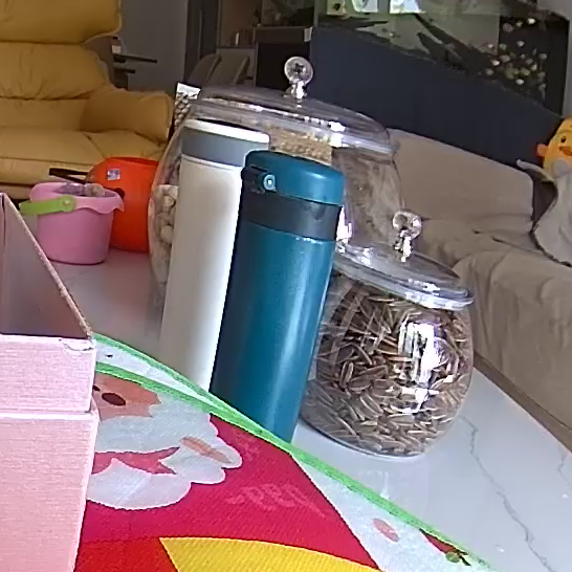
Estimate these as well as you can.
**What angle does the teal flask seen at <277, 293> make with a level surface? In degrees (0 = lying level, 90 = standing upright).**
86°

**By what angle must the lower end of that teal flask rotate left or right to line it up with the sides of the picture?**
turn it right by 9°

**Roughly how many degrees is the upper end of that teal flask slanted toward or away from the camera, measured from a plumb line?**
toward by 4°

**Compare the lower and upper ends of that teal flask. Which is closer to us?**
upper

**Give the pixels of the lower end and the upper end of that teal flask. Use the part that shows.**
<250, 430> and <296, 156>

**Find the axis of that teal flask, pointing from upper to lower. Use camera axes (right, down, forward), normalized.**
(-0.20, 0.94, 0.27)

